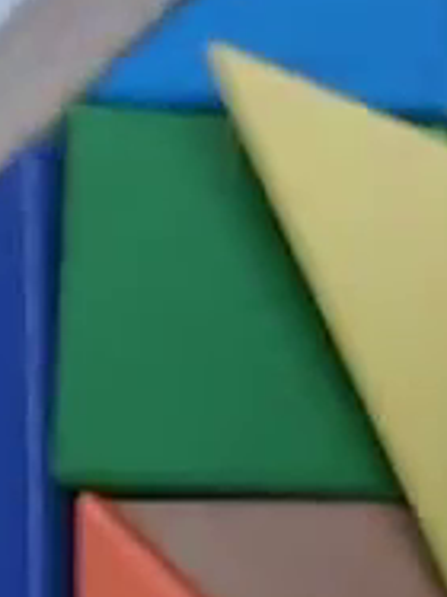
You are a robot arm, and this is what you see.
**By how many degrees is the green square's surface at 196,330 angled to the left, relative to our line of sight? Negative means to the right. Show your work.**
Normal (right, down, forward): [-0.33, -0.25, -0.91]
Result: 21

